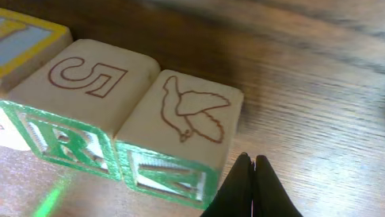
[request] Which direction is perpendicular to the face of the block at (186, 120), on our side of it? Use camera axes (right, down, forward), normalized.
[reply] [0.00, -0.58, -0.81]
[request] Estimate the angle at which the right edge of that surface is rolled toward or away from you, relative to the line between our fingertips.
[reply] Away by 10 degrees.
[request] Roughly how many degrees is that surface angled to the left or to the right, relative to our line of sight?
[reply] Left by 2 degrees.
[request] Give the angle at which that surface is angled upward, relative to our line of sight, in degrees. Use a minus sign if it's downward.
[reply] 33
